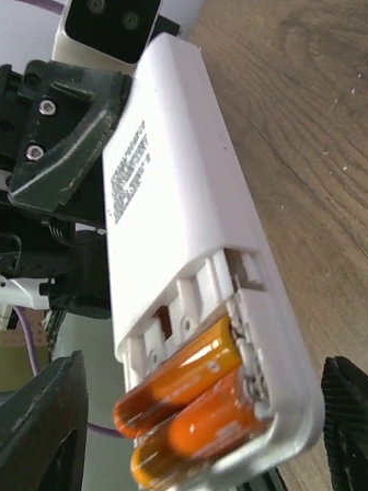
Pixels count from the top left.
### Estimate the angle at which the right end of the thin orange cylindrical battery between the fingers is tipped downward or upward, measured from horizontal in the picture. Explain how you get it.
Ends: right (x=240, y=334); left (x=118, y=430)
Result: 38 degrees up

